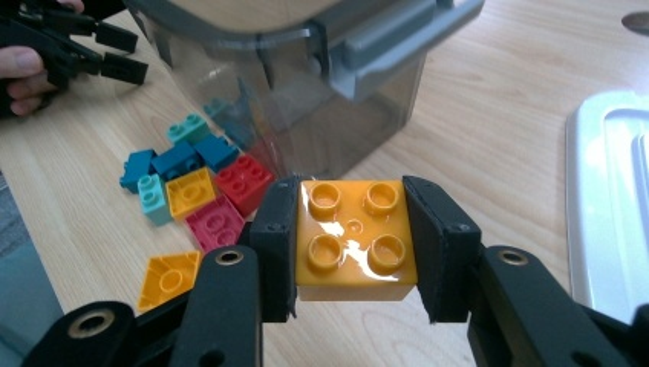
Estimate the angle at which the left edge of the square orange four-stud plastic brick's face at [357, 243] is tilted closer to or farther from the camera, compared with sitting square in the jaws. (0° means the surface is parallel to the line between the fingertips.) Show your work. Normal (right, down, forward): (0.03, -0.52, -0.86)
Line between the fingertips: (1.00, 0.01, 0.01)
Result: closer by 1 deg
